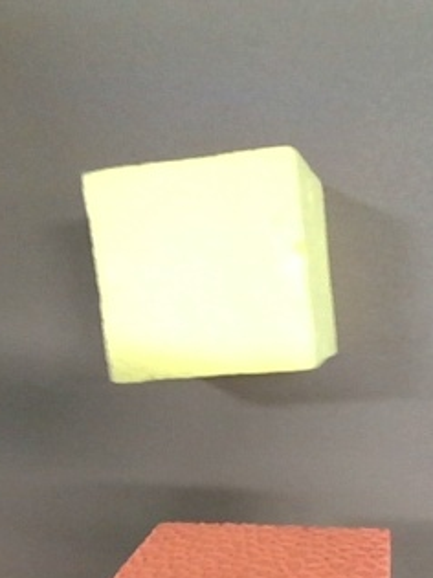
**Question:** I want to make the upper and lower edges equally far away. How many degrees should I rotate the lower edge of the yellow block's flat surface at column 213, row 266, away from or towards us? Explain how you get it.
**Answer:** Normal (right, down, forward): (-0.23, -0.02, -0.97)
Result: turn it away from us by 3°

